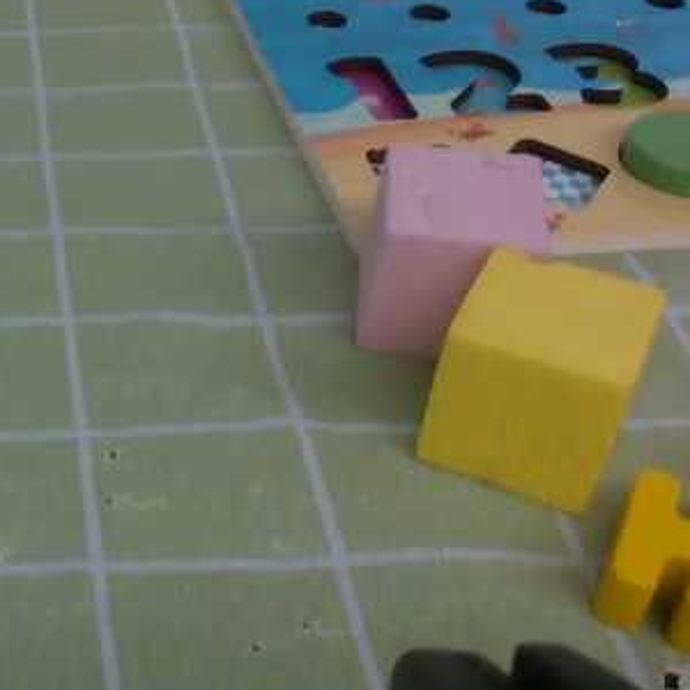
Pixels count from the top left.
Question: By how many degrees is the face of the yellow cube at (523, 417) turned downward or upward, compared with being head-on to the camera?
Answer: 34° down

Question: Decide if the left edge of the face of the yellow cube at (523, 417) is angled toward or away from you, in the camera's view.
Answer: away

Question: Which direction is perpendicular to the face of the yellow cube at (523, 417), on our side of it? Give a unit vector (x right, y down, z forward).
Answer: [-0.35, 0.50, -0.79]

